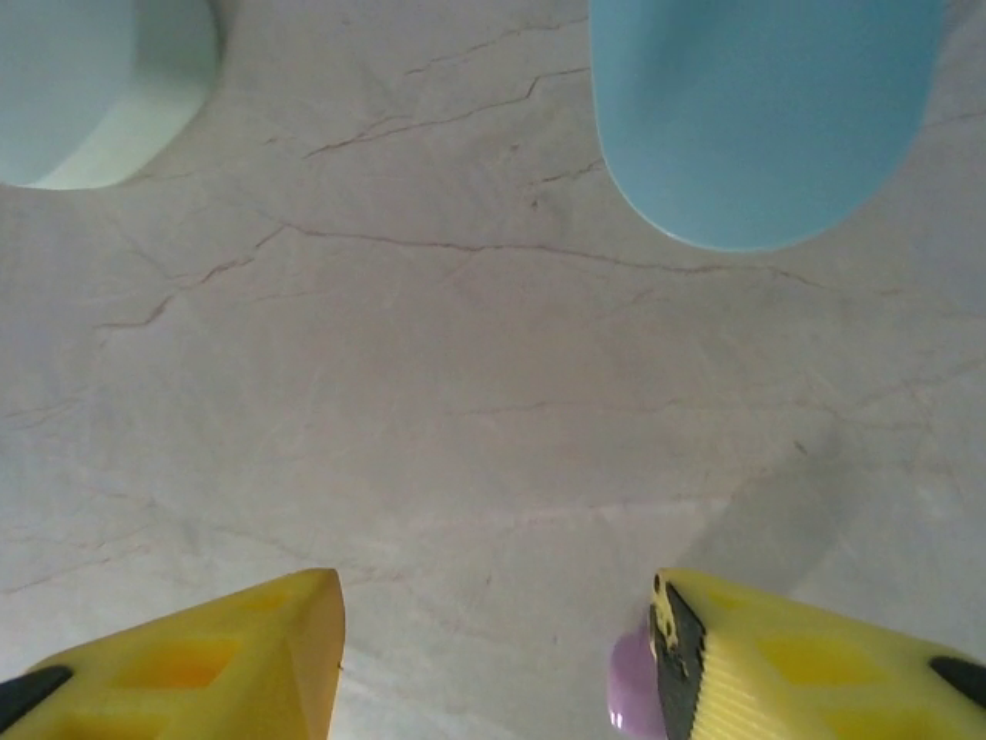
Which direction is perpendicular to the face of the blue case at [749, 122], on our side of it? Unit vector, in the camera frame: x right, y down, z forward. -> (-0.35, 0.31, -0.89)
